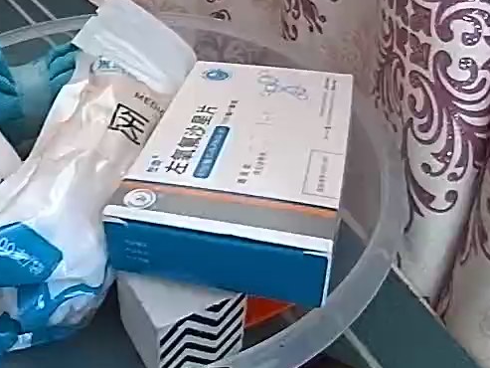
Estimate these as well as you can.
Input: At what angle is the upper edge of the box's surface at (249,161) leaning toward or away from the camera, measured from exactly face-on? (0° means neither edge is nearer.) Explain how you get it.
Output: Normal (right, down, forward): x=0.02, y=-0.81, z=-0.59
Result: 56° away from the camera.
